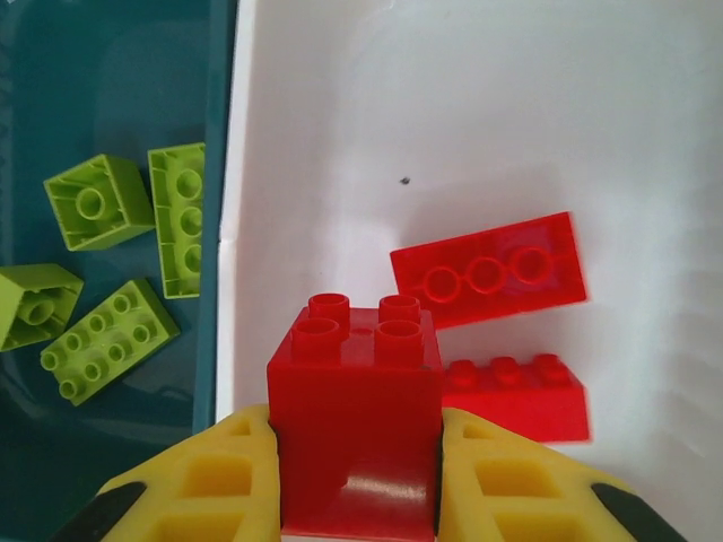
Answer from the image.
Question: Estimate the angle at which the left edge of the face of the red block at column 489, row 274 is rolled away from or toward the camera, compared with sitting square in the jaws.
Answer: 11 degrees away

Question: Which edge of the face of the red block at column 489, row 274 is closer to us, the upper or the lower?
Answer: Upper

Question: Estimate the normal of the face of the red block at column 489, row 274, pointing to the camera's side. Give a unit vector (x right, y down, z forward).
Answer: x=-0.21, y=0.13, z=-0.97

